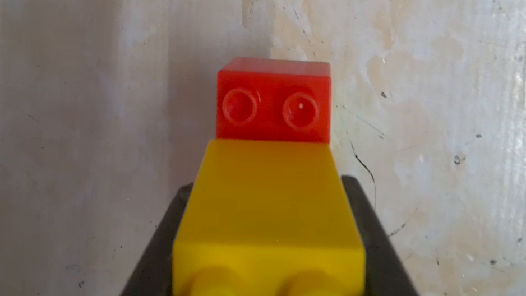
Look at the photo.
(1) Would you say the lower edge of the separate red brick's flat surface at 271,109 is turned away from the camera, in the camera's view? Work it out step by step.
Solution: Normal (right, down, forward): x=-0.05, y=0.35, z=-0.93
Result: Yes
